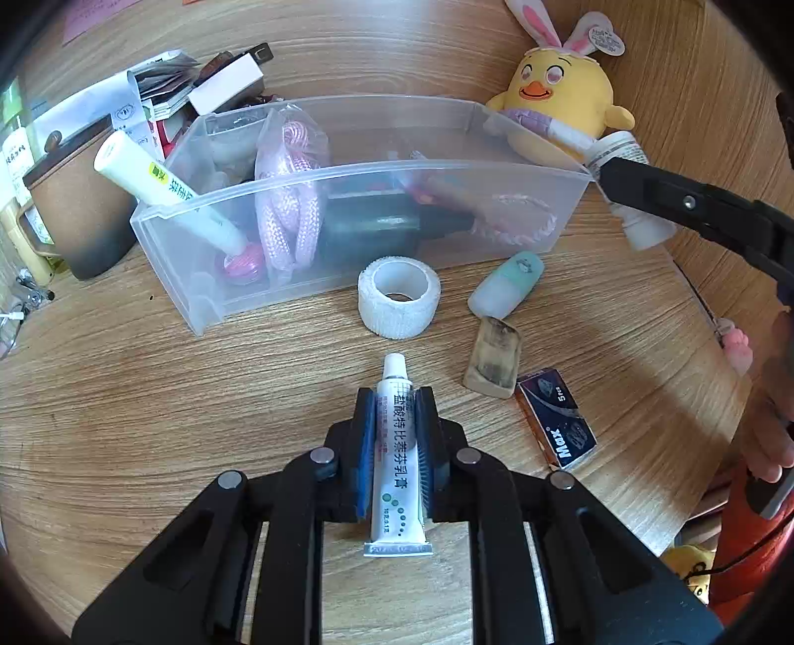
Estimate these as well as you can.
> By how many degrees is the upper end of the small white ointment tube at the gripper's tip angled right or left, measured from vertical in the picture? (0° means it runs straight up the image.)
left by 1 deg
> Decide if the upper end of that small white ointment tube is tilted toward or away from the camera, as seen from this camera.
away
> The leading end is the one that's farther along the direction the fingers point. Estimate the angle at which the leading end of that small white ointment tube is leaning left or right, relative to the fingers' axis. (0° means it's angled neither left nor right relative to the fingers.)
left by 1 deg
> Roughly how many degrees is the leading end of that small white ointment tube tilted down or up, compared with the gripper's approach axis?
up by 31 deg
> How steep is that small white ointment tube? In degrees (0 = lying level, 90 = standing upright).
6 deg
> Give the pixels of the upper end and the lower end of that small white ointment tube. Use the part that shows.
(395, 353) and (399, 557)
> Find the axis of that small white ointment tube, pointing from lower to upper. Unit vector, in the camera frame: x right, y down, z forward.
x=-0.02, y=-0.73, z=0.68
